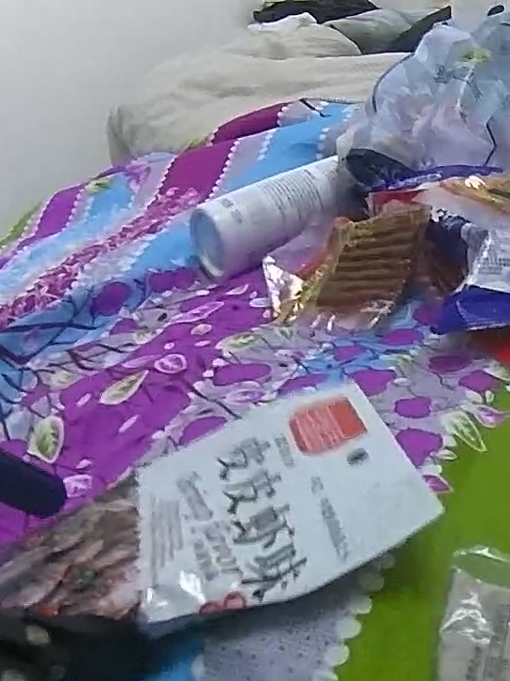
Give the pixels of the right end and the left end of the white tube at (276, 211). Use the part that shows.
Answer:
(360, 171) and (194, 255)
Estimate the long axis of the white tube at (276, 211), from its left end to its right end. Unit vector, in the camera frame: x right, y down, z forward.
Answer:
(0.82, -0.50, 0.29)
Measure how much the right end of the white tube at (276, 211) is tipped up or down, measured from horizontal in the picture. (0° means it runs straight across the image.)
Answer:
27° up
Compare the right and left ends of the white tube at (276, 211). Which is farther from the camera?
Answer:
Right
